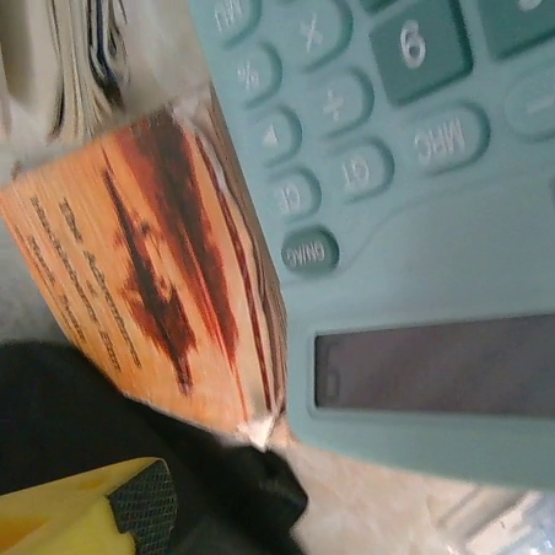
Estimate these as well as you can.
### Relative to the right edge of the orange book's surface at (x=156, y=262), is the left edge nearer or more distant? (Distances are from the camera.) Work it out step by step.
Normal (right, down, forward): (-0.72, 0.33, -0.60)
Result: More distant.

